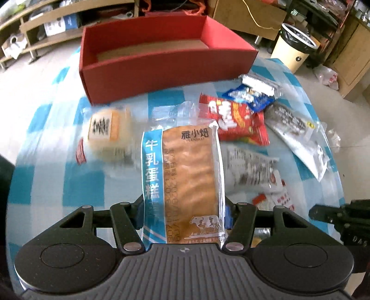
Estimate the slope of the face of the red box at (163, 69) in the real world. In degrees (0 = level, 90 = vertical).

88°

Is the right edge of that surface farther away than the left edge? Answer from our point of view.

yes

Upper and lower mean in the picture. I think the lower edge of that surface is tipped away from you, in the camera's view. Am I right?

yes

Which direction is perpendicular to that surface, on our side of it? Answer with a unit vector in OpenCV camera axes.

x=0.39, y=0.83, z=-0.40

